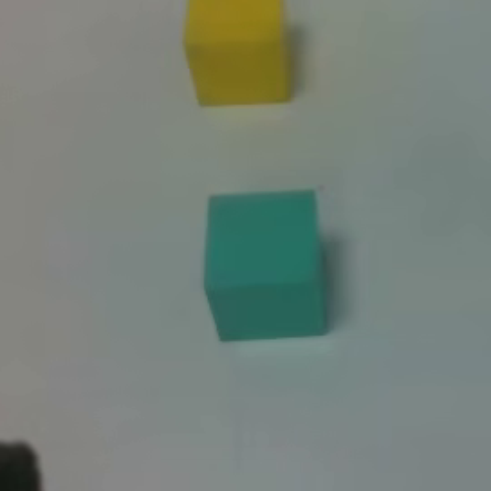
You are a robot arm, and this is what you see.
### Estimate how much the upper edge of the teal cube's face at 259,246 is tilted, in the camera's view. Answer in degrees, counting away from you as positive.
32

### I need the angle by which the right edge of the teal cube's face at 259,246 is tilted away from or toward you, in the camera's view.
8° toward me

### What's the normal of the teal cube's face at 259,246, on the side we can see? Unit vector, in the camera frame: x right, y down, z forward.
[-0.13, -0.53, -0.84]

